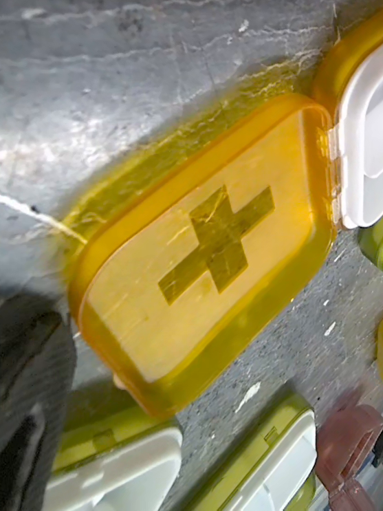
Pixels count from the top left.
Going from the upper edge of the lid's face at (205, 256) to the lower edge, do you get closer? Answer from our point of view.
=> no
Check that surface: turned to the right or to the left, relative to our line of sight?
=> to the right
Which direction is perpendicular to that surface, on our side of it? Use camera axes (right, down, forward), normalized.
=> [0.56, 0.60, -0.57]
